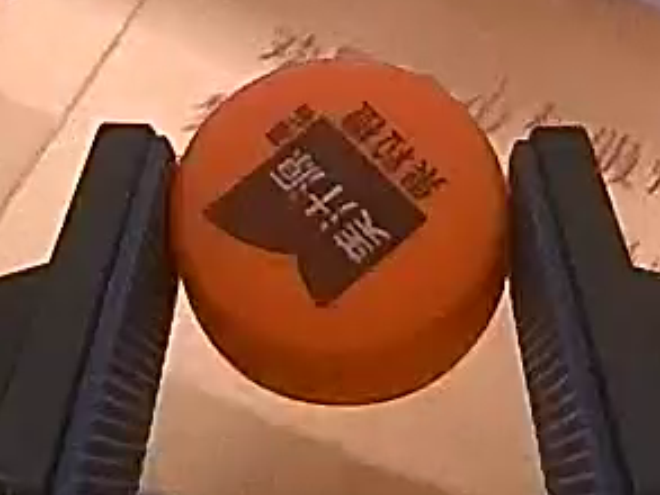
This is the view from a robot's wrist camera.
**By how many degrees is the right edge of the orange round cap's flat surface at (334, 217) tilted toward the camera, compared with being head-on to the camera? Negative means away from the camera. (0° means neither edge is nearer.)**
4

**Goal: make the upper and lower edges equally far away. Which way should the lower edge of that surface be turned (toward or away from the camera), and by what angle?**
Turn it away from the camera by 20 degrees

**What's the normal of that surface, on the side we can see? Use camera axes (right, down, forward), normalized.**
(-0.06, -0.33, -0.94)

